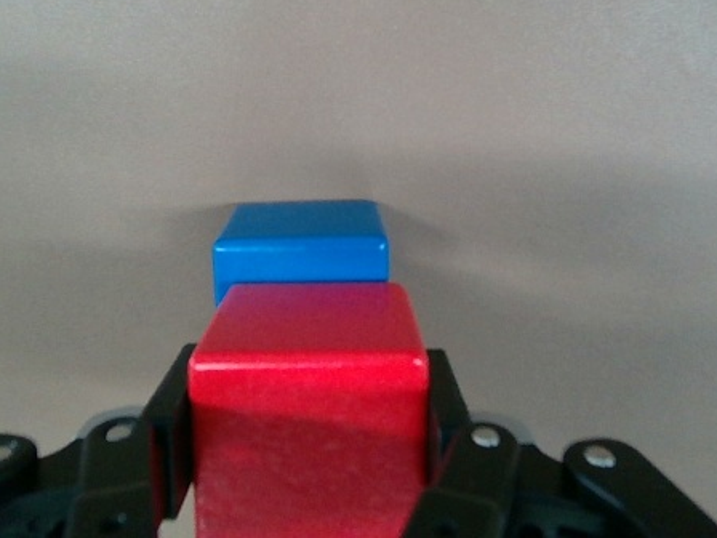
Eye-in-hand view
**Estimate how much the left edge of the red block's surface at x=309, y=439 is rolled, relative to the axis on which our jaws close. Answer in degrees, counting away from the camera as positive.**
-2

